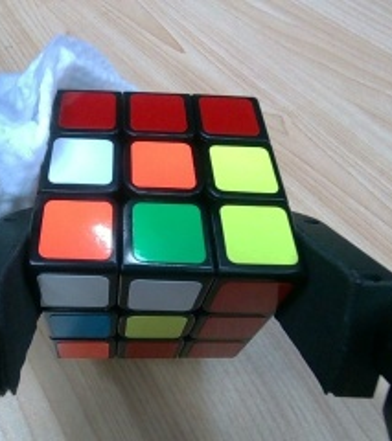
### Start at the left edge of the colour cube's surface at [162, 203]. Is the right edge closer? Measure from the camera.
No

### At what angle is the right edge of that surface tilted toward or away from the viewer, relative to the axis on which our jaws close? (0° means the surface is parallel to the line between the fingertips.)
2 degrees away from the viewer

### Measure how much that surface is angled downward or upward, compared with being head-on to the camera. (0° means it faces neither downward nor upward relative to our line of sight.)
32 degrees upward

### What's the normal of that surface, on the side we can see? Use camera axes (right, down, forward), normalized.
x=0.22, y=-0.48, z=-0.85

